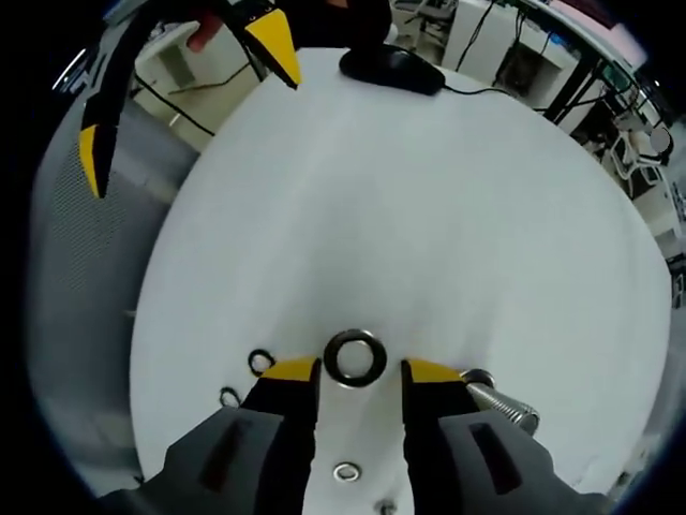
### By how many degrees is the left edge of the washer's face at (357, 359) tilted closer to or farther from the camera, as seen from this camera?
0 degrees

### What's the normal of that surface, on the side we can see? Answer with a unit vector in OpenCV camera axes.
(-0.06, -0.25, -0.97)

